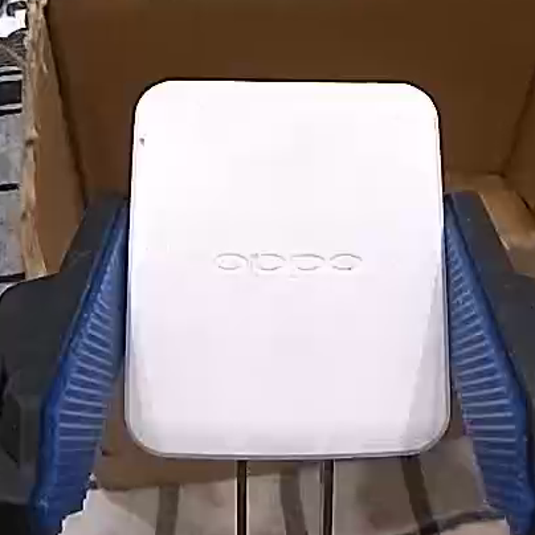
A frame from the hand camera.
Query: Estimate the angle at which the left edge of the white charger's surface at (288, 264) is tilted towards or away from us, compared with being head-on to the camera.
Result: 5 degrees towards.
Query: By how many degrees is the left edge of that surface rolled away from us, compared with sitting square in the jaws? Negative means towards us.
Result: -4
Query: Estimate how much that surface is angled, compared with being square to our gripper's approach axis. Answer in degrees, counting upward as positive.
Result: 39
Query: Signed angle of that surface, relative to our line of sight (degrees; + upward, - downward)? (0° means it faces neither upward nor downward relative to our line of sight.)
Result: 6
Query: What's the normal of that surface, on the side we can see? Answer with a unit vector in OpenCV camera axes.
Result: x=0.07, y=-0.09, z=-0.99
